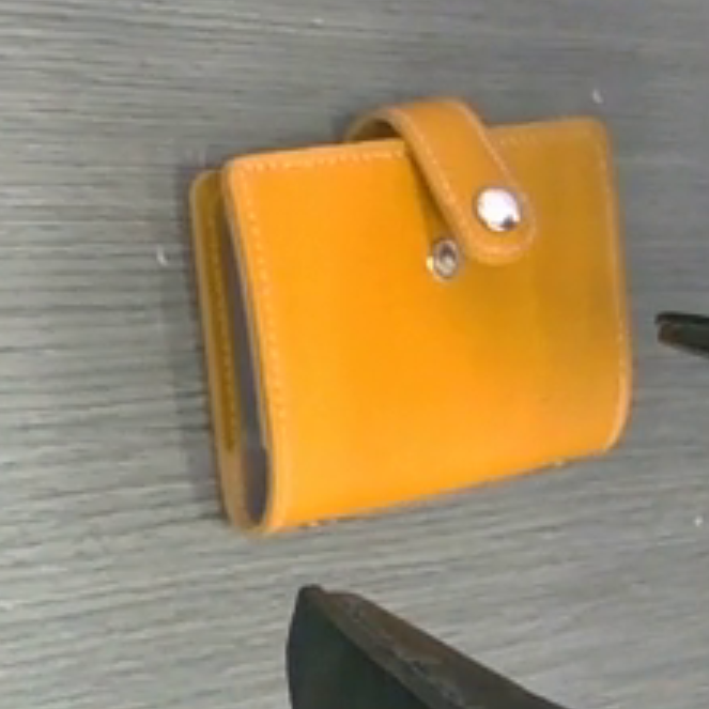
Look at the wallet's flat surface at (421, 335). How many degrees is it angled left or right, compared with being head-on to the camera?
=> 43° right
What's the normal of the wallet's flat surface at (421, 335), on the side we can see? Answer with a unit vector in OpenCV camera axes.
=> x=0.65, y=-0.05, z=-0.76
